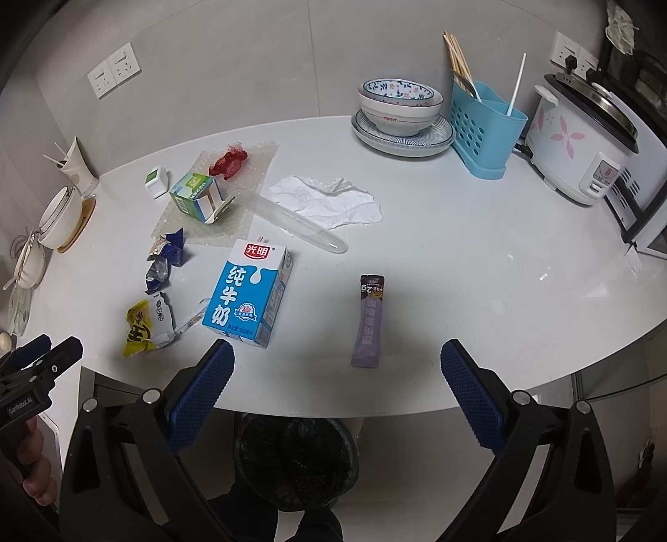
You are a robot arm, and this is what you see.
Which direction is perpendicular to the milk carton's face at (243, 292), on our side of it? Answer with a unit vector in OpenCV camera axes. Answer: (-0.06, -0.50, -0.87)
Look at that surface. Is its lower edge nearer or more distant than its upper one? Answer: nearer
